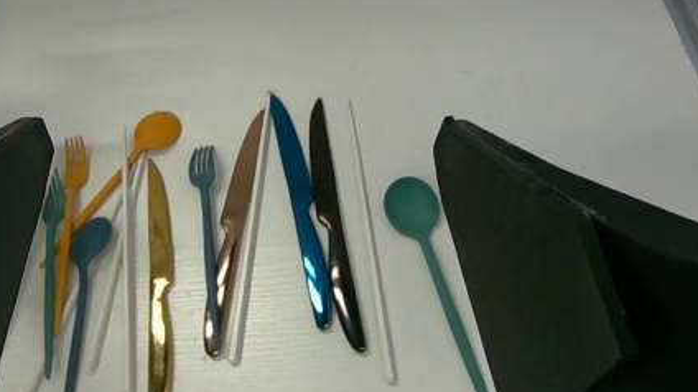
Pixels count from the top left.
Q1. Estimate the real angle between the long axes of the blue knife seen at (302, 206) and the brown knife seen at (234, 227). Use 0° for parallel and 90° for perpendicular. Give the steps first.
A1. Ends: upper (278, 95); lower (328, 328)
Axis, lower to upper (right, down, forward): [-0.22, -0.87, 0.43]
Other ends: upper (255, 109); lower (210, 356)
Other axis, lower to upper: [0.08, -0.91, 0.41]
Result: 18 degrees

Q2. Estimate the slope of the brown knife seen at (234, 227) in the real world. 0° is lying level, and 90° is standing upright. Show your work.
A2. Ends: lower (210, 356); upper (255, 109)
Axis, upper to lower (right, down, forward): [-0.08, 0.91, -0.41]
Up: [-0.09, -0.42, -0.90]
Result: 0 degrees

